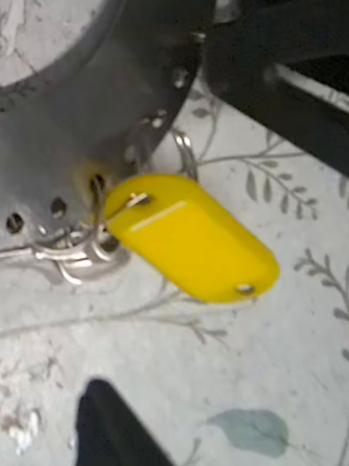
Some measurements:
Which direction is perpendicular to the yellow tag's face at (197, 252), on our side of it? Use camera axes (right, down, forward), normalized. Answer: x=0.25, y=0.64, z=-0.73
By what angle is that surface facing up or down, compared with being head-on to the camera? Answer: down by 43 degrees
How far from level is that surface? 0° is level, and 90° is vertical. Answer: 37 degrees
